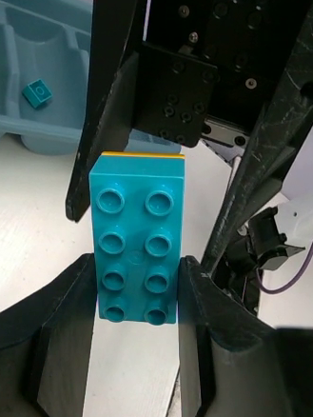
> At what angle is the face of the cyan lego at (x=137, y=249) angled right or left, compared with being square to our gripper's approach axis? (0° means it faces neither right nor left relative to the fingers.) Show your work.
Normal (right, down, forward): x=-0.05, y=0.41, z=-0.91
Fingers: x=-0.01, y=-0.75, z=0.66
Result: Left by 4°.
